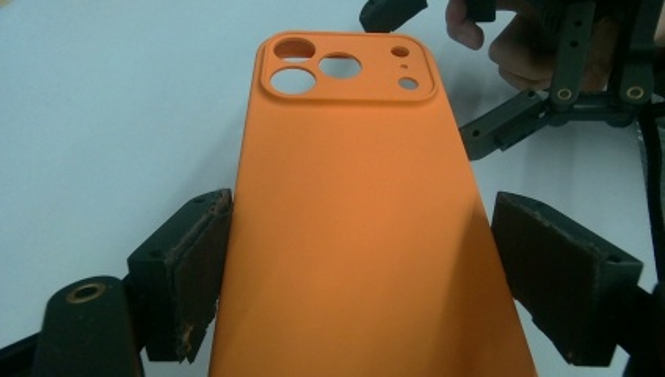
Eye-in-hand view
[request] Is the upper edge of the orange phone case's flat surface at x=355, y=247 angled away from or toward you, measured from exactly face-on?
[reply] Away
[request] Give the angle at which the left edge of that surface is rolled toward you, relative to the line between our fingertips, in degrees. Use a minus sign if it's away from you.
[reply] 4
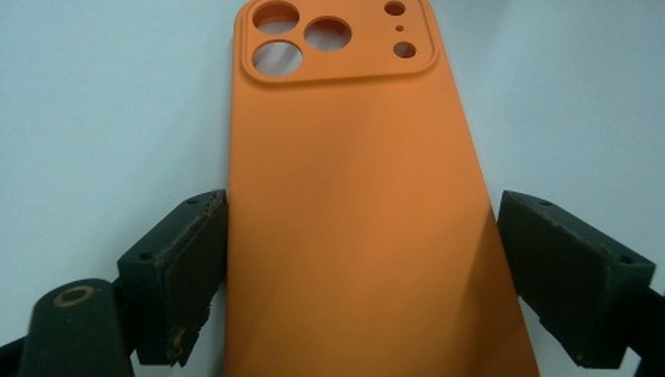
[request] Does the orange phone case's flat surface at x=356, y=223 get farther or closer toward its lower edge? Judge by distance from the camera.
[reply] Closer
